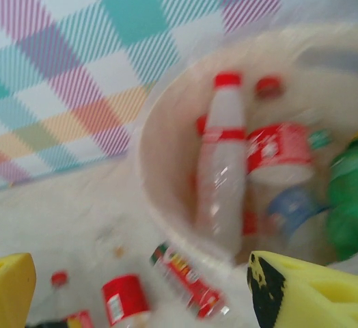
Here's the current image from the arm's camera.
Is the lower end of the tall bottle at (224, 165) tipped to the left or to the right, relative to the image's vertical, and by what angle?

To the left by 2°.

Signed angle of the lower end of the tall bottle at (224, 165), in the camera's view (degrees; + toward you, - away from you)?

2

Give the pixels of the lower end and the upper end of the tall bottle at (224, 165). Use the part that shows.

(220, 259) and (226, 71)

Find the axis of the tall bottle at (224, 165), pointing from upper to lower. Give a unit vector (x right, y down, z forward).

[-0.04, 1.00, -0.03]

